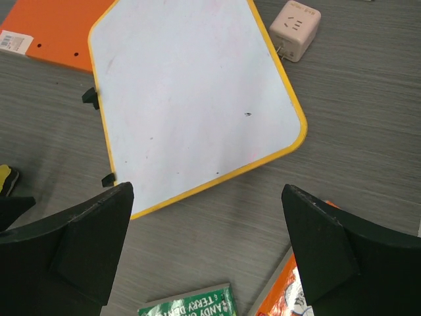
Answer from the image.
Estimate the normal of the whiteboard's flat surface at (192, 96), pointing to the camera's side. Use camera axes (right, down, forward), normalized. x=-0.56, y=-0.06, z=-0.83
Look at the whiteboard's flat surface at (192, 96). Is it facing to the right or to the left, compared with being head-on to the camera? Left.
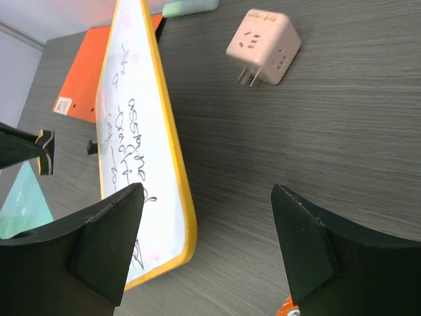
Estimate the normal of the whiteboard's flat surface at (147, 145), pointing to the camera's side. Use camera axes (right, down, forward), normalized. x=-0.85, y=-0.02, z=-0.53
